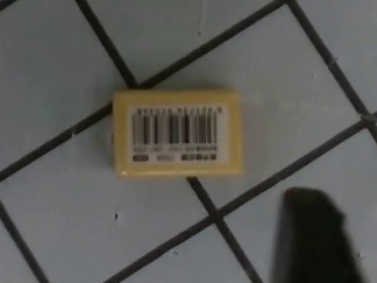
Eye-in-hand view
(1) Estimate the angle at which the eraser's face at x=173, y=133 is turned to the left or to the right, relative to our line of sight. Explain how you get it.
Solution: Normal (right, down, forward): (0.10, 0.11, -0.99)
Result: 4° right
